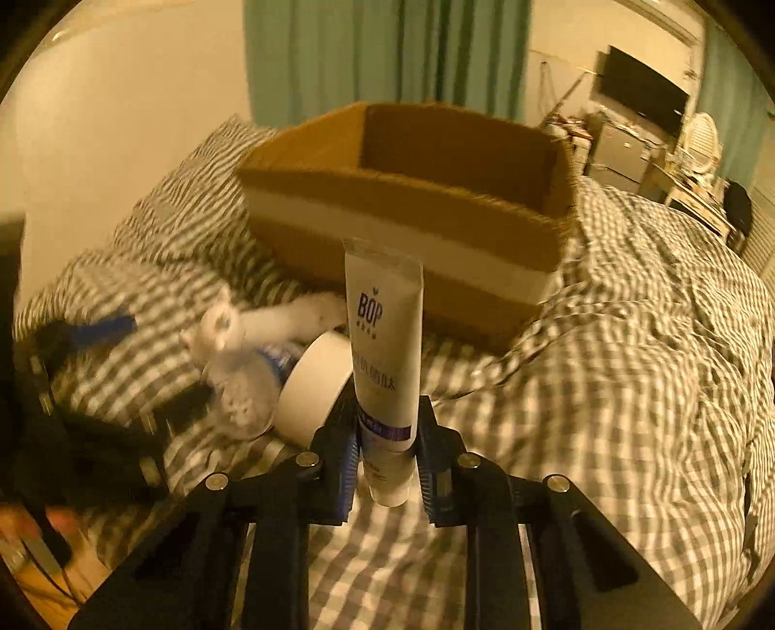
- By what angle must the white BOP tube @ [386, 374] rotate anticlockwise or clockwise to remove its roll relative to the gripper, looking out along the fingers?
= turn it 2° clockwise
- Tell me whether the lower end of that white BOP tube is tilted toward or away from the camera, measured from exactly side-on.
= away from the camera
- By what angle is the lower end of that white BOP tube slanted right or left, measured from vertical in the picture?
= 2° right
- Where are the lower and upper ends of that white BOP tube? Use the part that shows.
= [391, 507] and [381, 239]
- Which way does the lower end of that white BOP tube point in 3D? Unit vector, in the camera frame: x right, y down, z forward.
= (0.03, 0.92, 0.39)
